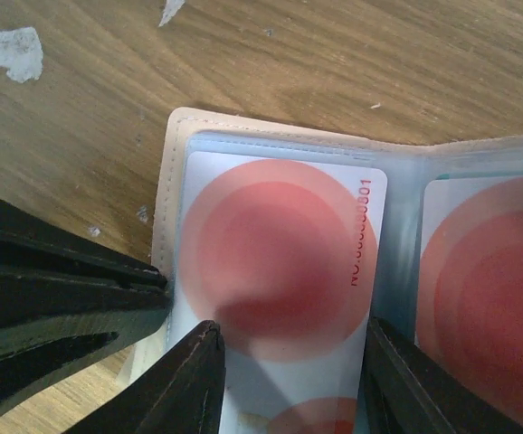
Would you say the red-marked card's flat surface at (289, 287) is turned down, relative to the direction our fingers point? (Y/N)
N
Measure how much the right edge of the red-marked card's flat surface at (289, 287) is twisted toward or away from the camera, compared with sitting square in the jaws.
8° toward.
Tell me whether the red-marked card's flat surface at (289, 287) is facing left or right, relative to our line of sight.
Left.
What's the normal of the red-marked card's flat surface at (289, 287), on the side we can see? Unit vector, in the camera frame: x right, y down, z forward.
[-0.23, -0.01, -0.97]
